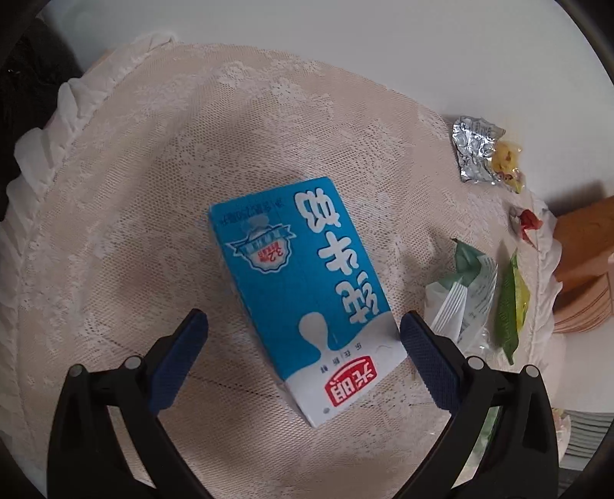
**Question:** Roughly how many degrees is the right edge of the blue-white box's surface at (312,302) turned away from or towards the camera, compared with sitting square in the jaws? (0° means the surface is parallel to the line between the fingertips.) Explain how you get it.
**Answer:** Normal (right, down, forward): (0.29, -0.25, -0.92)
Line between the fingertips: (1.00, 0.01, 0.03)
Result: away by 15 deg

